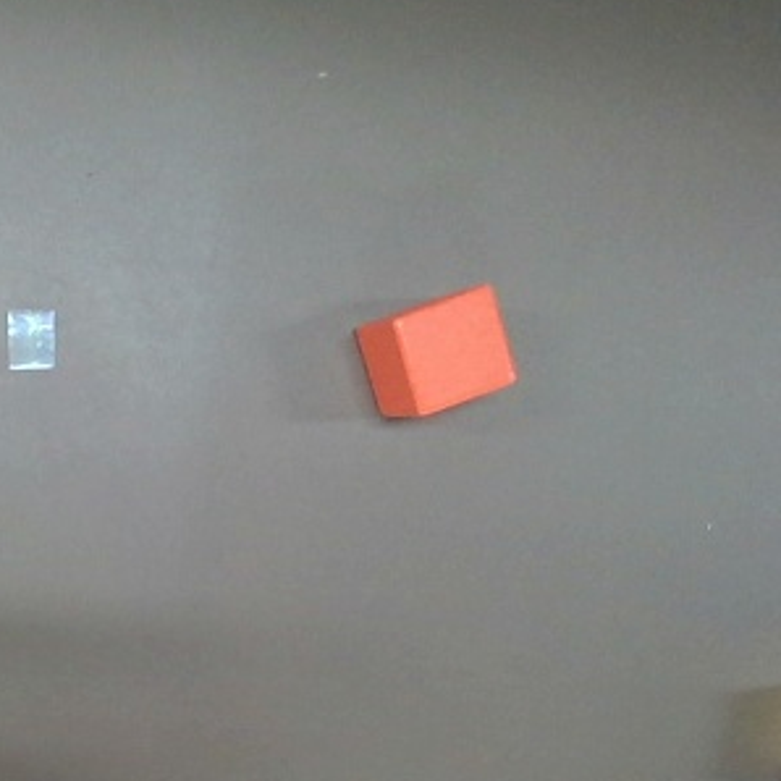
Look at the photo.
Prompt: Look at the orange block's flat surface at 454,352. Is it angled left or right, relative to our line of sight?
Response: Right.

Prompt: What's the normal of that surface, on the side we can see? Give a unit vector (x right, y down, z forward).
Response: [0.36, 0.02, -0.93]

